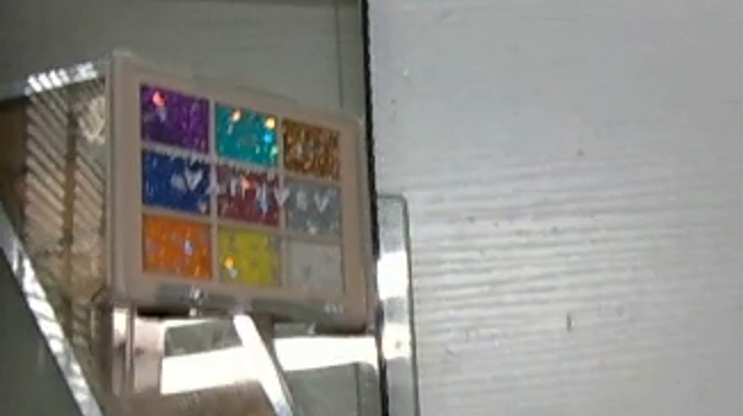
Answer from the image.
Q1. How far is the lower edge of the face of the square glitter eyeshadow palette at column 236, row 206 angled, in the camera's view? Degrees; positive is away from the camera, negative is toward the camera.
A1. -20

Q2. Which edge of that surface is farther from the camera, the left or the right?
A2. Right.

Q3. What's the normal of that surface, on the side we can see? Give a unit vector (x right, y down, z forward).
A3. x=0.41, y=-0.32, z=-0.85

